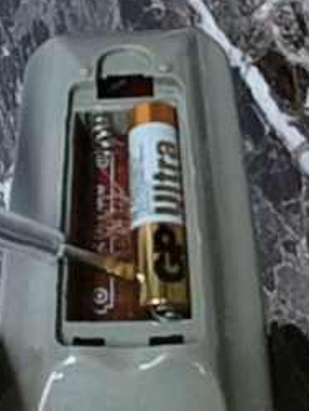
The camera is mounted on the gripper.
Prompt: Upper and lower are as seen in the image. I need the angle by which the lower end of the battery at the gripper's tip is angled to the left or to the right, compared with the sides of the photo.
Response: 4 deg right

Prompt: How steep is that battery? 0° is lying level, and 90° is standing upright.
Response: 26 deg

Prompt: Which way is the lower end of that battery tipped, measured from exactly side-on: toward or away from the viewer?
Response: Toward

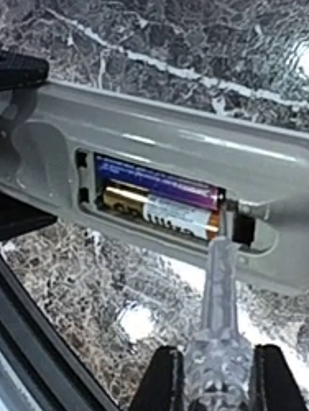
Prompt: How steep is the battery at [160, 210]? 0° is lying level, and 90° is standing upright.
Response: 8 deg

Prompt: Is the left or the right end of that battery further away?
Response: Left

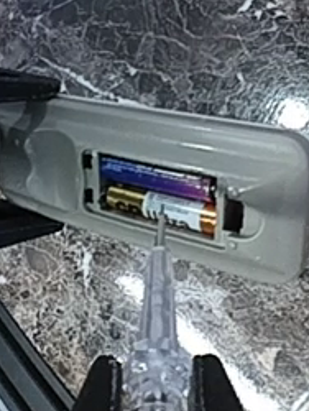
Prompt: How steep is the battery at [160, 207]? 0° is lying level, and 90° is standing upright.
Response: 3 deg

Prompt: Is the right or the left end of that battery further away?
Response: Left

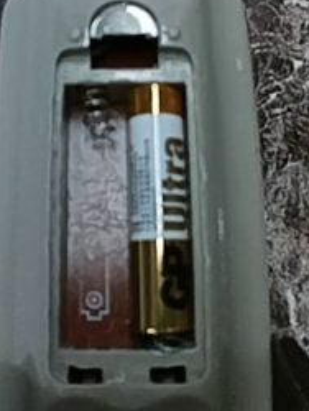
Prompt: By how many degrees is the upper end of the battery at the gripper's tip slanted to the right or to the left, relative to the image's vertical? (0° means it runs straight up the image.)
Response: 2 deg left

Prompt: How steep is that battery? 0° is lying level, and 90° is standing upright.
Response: 9 deg

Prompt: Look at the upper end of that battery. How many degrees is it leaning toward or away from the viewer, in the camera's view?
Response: 7 deg away

